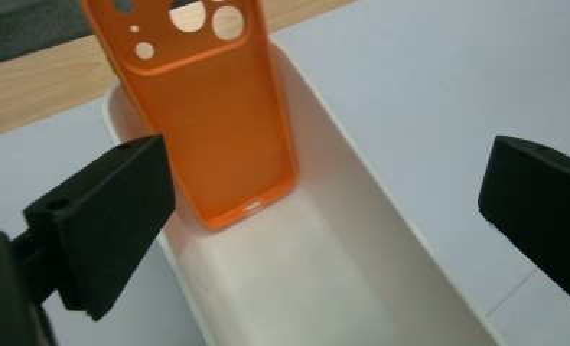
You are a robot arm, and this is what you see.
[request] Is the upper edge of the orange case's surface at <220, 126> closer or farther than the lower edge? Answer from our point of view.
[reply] closer
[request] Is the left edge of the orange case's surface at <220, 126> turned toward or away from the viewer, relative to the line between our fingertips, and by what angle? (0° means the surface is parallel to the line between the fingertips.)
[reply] 29° toward the viewer
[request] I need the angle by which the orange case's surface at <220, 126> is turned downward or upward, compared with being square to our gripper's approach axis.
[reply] 18° downward
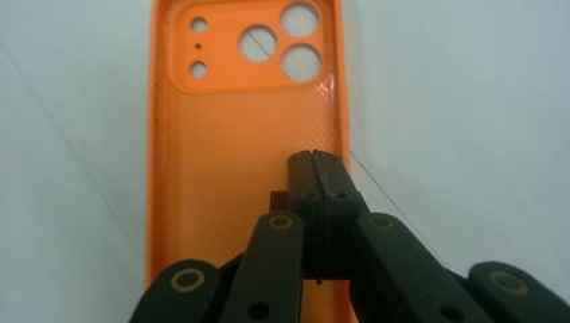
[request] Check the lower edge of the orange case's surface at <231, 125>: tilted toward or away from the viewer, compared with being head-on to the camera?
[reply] toward the viewer
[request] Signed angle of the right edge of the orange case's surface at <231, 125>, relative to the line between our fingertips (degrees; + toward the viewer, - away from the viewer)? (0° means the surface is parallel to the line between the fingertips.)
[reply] 4
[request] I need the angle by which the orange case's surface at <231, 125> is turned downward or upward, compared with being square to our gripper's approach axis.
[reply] 25° upward
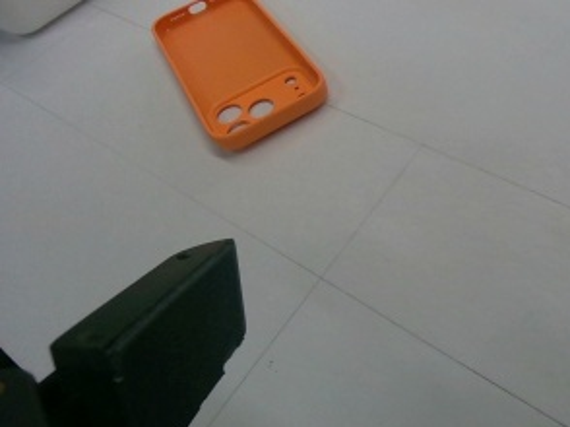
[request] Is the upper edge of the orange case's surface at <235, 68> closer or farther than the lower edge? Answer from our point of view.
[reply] farther
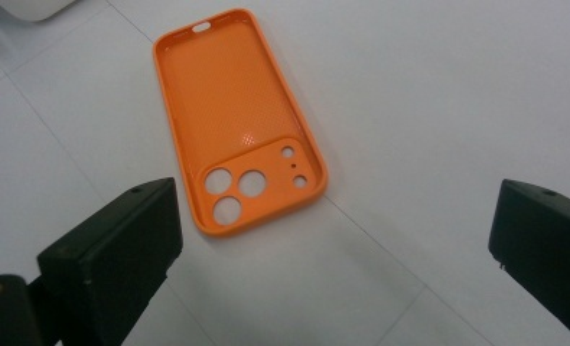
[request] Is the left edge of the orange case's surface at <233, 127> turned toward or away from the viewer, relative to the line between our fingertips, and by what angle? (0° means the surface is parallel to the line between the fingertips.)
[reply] 5° away from the viewer
